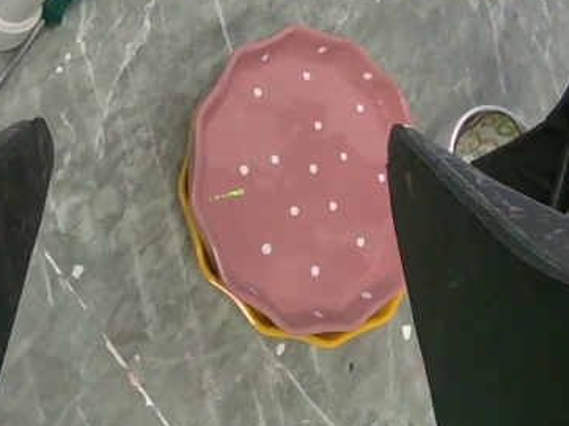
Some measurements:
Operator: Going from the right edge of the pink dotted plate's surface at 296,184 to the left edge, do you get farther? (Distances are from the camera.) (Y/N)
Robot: N
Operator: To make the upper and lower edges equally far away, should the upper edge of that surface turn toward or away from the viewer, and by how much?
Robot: turn it 5 deg toward the viewer
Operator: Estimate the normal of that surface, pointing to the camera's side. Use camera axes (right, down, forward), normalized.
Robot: x=0.60, y=-0.03, z=-0.80
